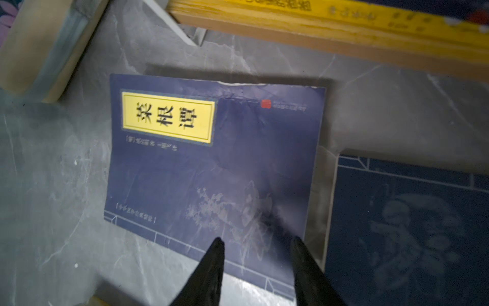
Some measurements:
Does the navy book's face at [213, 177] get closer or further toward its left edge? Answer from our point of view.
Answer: further
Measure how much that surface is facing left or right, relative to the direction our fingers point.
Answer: 19 degrees left
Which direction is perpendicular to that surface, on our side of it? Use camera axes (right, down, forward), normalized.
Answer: [-0.34, 0.00, -0.94]
